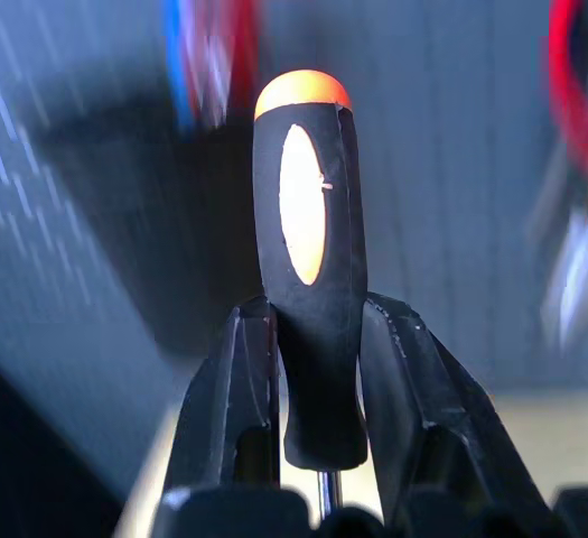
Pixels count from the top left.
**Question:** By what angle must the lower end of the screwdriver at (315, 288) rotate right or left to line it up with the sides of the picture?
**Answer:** Turn it 5° left

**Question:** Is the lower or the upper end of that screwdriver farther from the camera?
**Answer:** Lower

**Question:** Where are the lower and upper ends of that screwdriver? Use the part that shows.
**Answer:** (333, 515) and (297, 71)

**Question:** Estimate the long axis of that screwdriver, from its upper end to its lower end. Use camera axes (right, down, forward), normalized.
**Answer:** [0.09, 0.98, 0.16]

